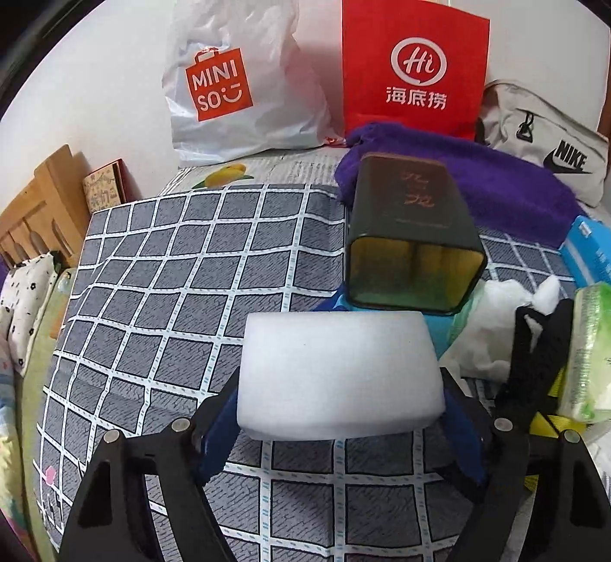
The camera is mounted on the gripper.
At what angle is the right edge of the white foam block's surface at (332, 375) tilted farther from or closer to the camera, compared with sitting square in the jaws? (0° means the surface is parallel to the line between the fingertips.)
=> Farther from the camera by 5°
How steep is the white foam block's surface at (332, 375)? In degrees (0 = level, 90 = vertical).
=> 5°
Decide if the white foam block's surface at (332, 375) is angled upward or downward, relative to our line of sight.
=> Upward
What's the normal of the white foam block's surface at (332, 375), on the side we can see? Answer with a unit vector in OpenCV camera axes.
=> (0.00, -0.66, -0.75)
